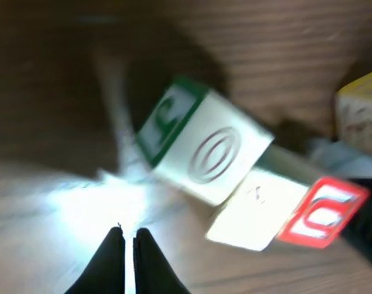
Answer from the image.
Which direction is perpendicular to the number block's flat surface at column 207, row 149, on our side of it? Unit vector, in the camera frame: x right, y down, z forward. x=0.31, y=0.41, z=-0.86
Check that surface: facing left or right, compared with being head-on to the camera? right
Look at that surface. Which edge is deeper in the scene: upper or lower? the lower edge
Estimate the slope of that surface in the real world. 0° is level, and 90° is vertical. 5°
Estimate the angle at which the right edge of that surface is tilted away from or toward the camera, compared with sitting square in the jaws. away from the camera by 7°
